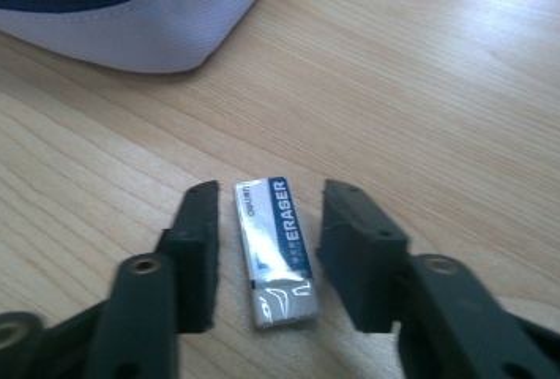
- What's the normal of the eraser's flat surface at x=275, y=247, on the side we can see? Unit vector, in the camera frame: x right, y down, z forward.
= (0.08, -0.47, -0.88)
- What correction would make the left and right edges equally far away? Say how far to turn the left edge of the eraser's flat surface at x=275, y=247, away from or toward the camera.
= Turn it away from the camera by 4 deg.
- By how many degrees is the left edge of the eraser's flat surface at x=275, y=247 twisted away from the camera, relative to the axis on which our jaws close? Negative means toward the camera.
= 2
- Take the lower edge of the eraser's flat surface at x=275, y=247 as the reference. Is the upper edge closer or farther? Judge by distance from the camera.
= Farther.
